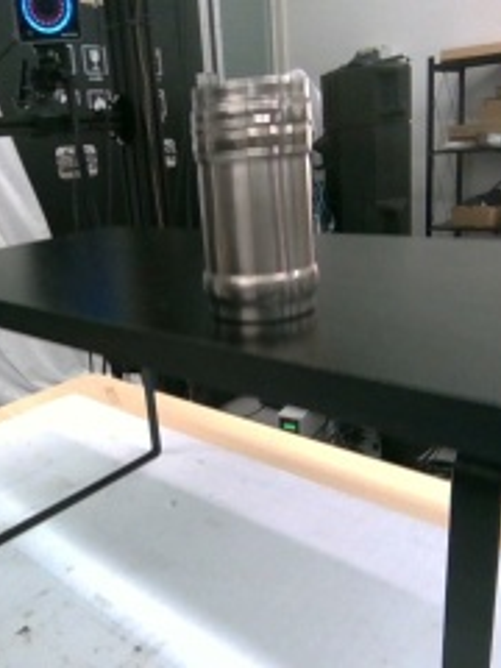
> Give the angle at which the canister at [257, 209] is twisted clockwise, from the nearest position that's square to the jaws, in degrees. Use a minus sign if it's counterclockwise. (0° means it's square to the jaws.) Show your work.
Ends: upper [251, 70]; lower [263, 339]
Axis, lower to upper (right, down, forward): [-0.05, -0.95, -0.30]
Fingers: [-0.09, -0.31, 0.95]
Result: -5
